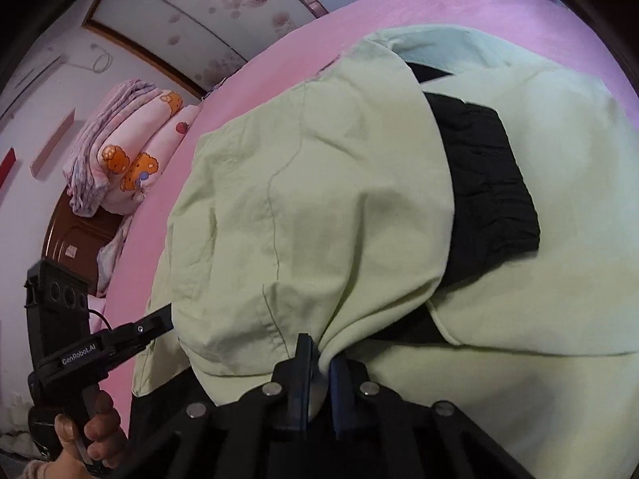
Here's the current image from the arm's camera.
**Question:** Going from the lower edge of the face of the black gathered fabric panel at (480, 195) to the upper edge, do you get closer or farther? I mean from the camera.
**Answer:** farther

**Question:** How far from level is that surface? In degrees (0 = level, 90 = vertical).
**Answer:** 5 deg

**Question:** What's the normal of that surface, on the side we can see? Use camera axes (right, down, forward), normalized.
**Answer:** (-0.50, -0.41, -0.77)

